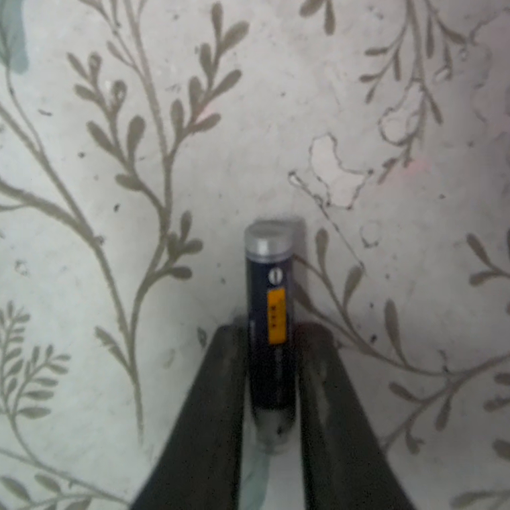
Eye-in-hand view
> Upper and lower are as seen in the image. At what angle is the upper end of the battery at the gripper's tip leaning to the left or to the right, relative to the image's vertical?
2 degrees to the left
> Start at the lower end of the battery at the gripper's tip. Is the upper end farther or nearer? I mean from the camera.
nearer
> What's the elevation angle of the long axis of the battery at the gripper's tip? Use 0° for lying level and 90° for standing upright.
2 degrees
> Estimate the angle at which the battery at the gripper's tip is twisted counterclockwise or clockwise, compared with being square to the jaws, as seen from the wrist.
2 degrees counterclockwise
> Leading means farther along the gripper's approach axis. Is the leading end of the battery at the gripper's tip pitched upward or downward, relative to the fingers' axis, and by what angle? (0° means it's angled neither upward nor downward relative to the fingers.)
71 degrees upward
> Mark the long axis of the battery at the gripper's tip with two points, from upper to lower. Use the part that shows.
(x=266, y=219) and (x=274, y=447)
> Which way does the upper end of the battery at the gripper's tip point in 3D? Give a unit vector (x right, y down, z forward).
(-0.04, -0.90, -0.44)
